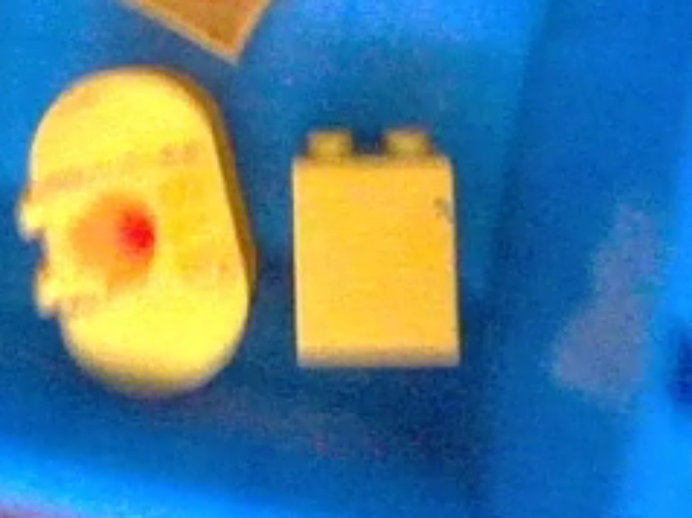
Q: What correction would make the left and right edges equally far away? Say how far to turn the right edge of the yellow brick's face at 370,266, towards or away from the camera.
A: turn it towards the camera by 2 degrees
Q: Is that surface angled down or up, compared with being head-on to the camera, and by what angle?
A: down by 10 degrees
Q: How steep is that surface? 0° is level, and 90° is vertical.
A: 1 degree
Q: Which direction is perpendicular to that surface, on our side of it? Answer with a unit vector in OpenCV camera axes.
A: (0.01, 0.18, -0.98)
